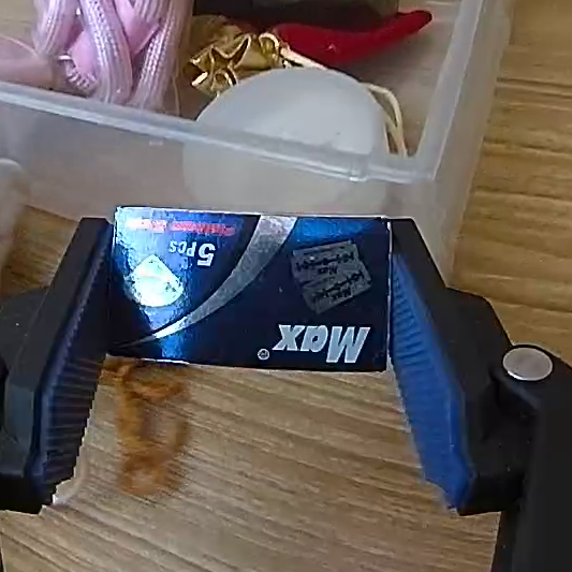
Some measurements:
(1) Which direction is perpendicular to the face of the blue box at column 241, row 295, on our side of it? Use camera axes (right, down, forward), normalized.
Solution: x=0.02, y=0.02, z=-1.00
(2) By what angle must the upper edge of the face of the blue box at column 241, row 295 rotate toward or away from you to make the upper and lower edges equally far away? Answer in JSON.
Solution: {"turn": "away", "degrees": 2}
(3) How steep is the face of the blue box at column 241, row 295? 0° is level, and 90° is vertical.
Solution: 33 deg.
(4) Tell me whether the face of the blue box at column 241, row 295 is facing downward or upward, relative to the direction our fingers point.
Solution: Up.
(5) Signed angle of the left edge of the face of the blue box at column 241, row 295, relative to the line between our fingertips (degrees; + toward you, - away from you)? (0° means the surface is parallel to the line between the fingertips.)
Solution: -3
